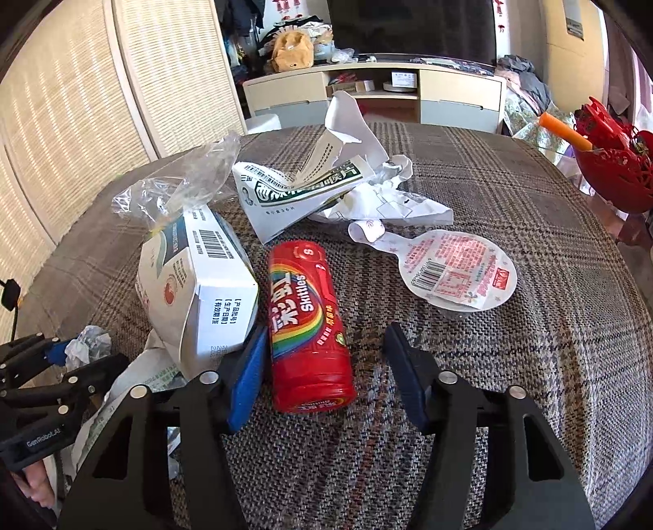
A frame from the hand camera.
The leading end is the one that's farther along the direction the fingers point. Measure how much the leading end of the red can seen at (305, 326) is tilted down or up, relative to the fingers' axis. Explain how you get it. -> Ends: upper (299, 240); lower (313, 411)
Axis, lower to upper (right, down, forward): x=-0.12, y=-0.73, z=0.68
Fingers: x=-0.01, y=-0.24, z=0.97
Result: Up by 33 deg.
